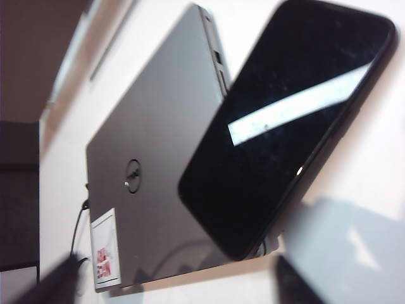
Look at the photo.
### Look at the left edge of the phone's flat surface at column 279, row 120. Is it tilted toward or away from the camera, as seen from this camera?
Away

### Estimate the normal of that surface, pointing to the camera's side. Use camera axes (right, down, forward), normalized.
x=-0.69, y=-0.15, z=-0.71

